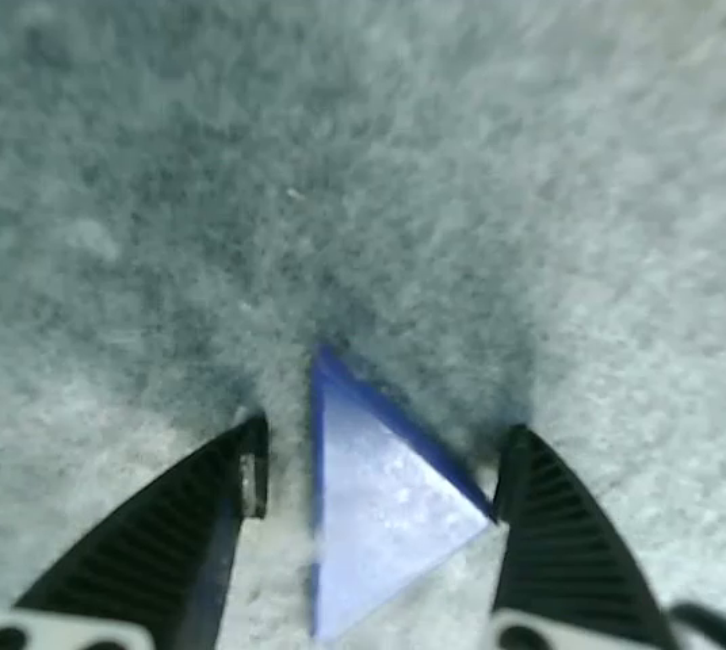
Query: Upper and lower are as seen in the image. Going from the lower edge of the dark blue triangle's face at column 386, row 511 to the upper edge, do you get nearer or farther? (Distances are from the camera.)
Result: Nearer
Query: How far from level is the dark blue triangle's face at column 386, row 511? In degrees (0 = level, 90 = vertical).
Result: 5 degrees
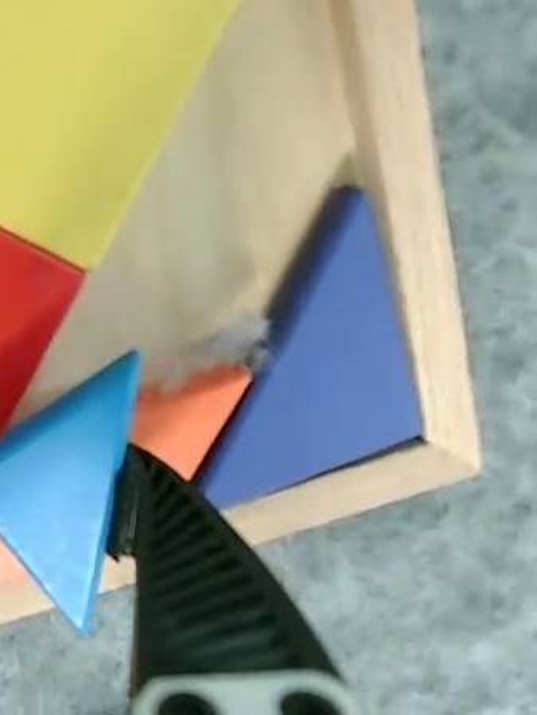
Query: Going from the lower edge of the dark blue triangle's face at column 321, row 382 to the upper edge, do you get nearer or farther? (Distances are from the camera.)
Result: Nearer
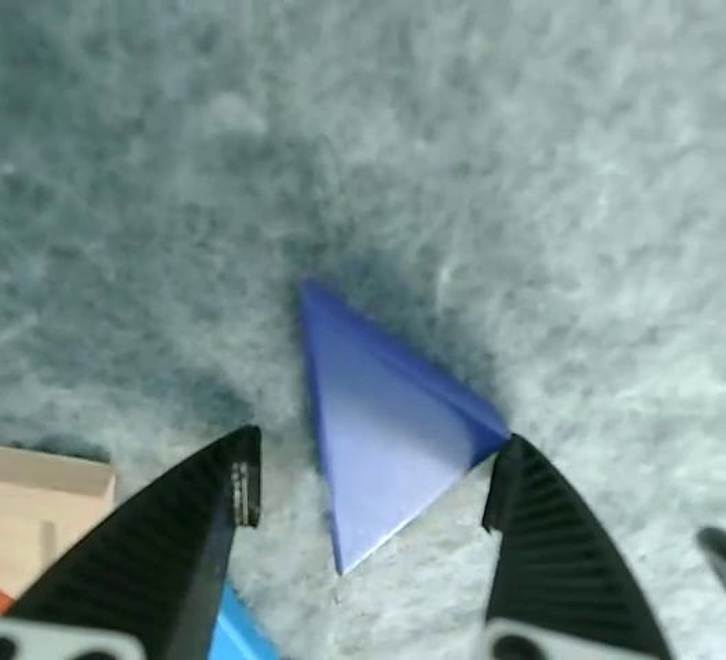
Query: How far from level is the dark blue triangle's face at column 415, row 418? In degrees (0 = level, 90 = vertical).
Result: 10 degrees
